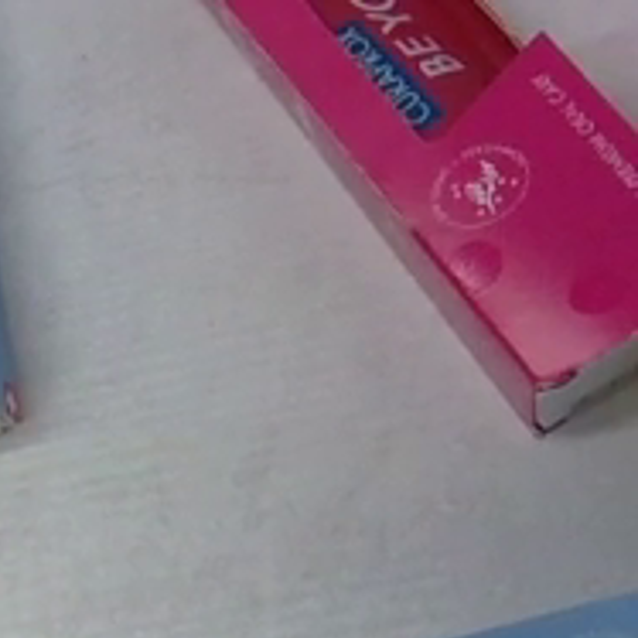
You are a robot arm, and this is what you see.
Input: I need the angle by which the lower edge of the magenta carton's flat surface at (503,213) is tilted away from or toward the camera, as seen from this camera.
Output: 22 degrees toward
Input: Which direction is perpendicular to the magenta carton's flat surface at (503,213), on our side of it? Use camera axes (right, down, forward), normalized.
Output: [-0.21, -0.32, -0.92]
